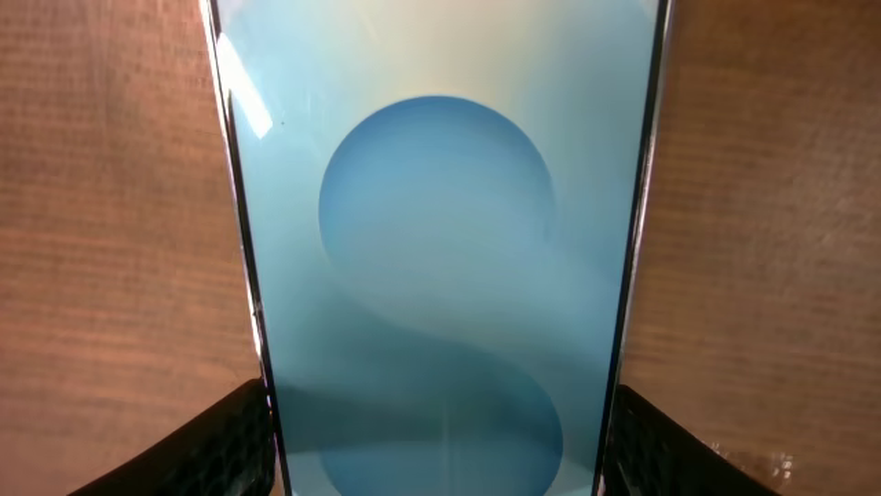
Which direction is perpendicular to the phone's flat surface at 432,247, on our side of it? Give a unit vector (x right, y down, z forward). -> (-0.02, 0.26, -0.96)
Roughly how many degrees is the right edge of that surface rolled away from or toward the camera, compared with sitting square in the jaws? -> 1° toward
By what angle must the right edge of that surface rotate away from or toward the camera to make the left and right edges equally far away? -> turn it 2° away from the camera
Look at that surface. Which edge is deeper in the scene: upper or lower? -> lower
